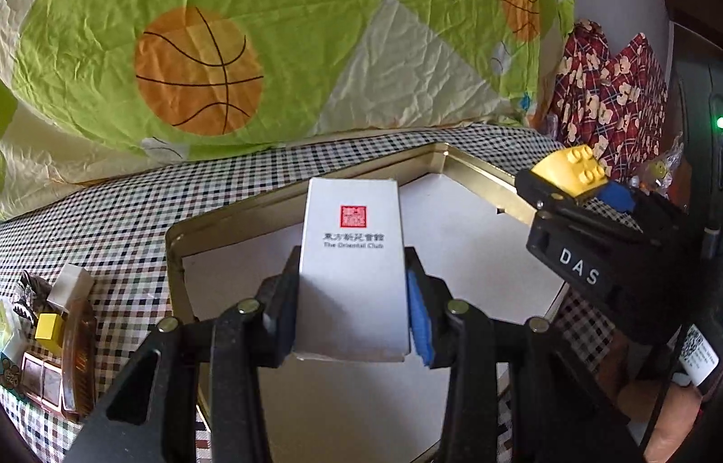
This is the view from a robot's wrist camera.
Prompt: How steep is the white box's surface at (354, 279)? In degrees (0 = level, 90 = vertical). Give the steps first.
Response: Normal (right, down, forward): x=0.05, y=-0.43, z=-0.90
Up: x=0.02, y=-0.74, z=-0.67
Result: 23 deg.

